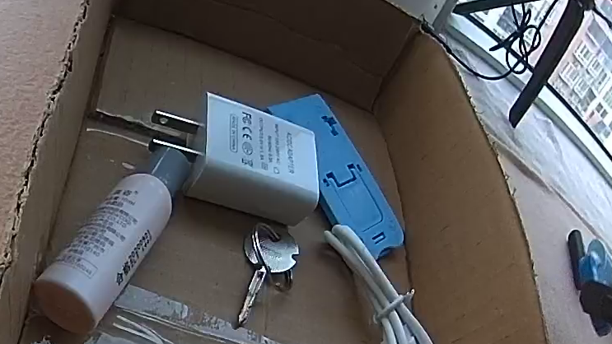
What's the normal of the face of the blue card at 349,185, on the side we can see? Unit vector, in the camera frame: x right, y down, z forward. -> [0.52, -0.52, -0.68]
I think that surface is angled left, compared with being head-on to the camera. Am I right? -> No
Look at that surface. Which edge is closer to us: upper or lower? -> Lower
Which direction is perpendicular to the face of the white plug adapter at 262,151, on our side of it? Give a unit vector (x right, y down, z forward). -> [0.54, -0.48, -0.69]
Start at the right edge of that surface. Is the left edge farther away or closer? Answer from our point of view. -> Closer
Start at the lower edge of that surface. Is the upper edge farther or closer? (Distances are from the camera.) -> Farther
